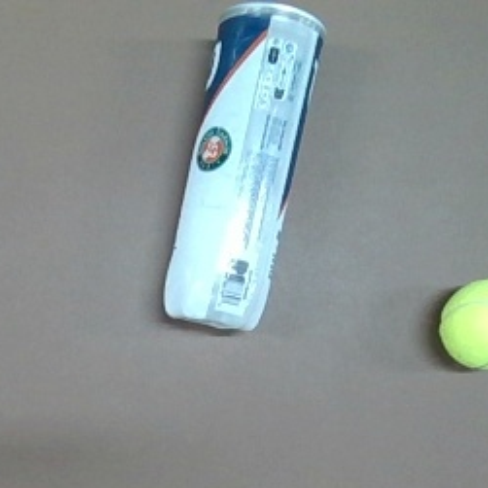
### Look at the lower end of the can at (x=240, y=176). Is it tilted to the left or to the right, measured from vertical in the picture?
Left

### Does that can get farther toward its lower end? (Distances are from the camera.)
No

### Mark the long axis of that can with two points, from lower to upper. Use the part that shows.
(x=209, y=326) and (x=275, y=3)

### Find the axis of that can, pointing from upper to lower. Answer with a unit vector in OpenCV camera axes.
(-0.19, 0.97, -0.16)

